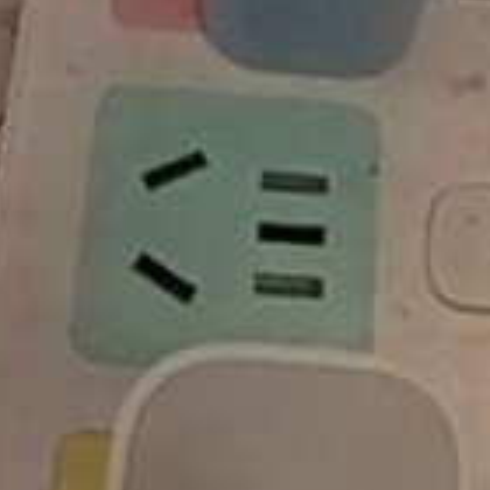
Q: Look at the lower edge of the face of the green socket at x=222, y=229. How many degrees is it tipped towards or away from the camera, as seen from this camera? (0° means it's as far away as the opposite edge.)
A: towards by 18°
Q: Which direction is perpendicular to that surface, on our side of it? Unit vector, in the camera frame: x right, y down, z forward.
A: (0.01, -0.29, -0.96)
